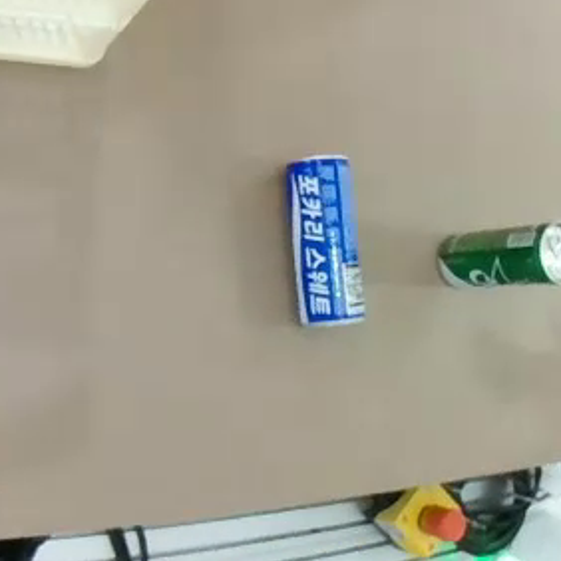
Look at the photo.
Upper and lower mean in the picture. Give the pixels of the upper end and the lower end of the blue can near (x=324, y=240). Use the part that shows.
(x=313, y=156) and (x=334, y=324)
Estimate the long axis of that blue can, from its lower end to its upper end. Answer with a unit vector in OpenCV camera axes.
x=-0.12, y=-0.99, z=0.00
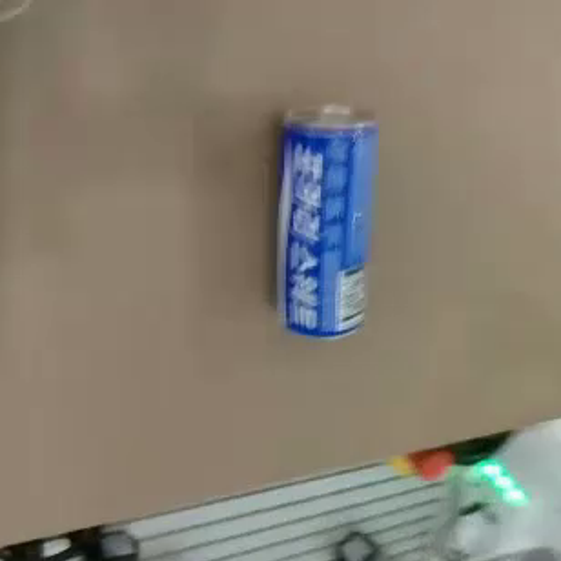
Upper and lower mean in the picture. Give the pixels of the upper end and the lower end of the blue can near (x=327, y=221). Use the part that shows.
(x=333, y=106) and (x=323, y=337)
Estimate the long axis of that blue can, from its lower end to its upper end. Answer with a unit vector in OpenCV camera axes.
x=-0.01, y=-0.91, z=-0.41
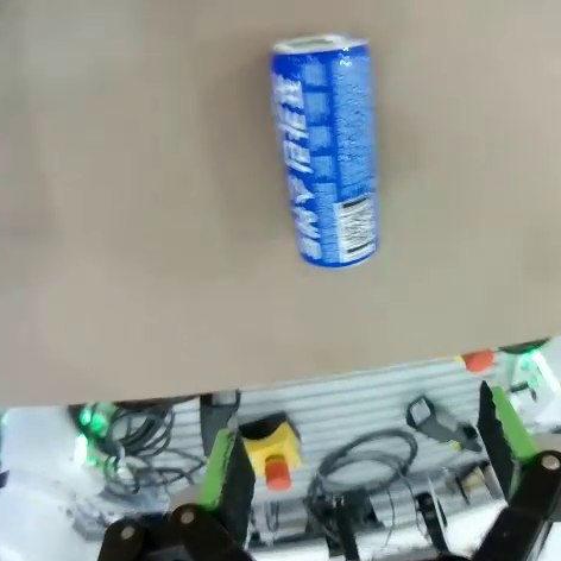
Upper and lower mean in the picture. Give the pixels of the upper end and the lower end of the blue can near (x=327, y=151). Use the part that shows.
(x=308, y=37) and (x=346, y=266)
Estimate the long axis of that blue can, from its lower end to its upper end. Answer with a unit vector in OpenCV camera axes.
x=-0.22, y=-0.79, z=-0.58
